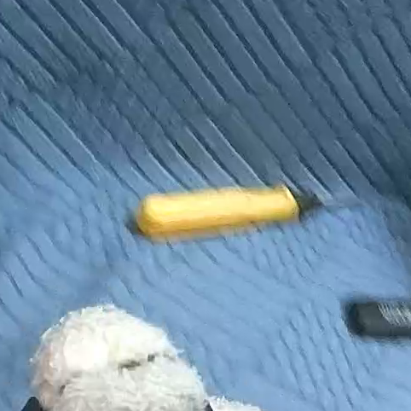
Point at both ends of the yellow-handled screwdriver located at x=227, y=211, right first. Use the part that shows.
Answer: x=320, y=201 and x=134, y=220
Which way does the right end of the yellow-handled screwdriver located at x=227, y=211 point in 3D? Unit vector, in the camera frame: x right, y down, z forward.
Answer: [0.85, -0.08, 0.53]
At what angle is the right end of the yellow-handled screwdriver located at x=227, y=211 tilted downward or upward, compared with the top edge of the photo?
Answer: up by 6 degrees
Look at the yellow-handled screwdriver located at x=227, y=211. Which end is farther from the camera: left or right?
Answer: right
